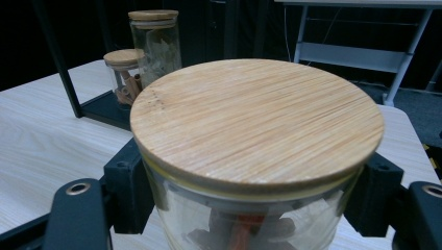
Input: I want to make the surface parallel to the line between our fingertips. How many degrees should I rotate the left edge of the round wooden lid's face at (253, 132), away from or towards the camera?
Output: 0°
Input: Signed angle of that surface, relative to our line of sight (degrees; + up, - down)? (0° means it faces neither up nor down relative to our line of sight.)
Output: 53
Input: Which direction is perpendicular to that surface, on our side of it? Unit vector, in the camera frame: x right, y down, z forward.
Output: (0.00, -0.81, -0.58)
